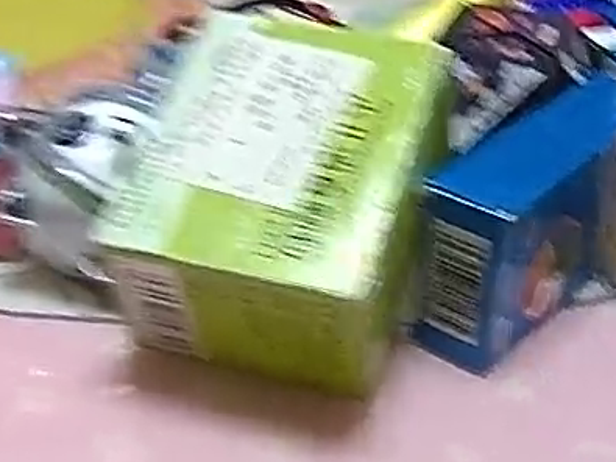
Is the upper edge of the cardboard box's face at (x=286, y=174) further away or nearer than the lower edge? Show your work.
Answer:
Normal (right, down, forward): x=-0.11, y=-0.51, z=-0.85
Result: further away
